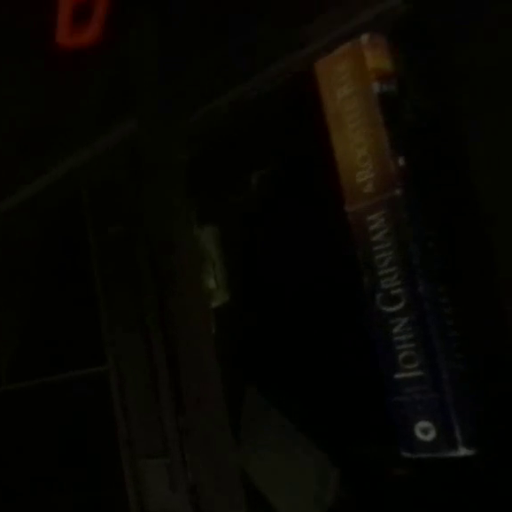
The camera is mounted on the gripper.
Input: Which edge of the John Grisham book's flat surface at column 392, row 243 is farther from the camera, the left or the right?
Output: Left
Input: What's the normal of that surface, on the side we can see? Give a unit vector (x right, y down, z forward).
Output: [-0.64, 0.01, -0.77]
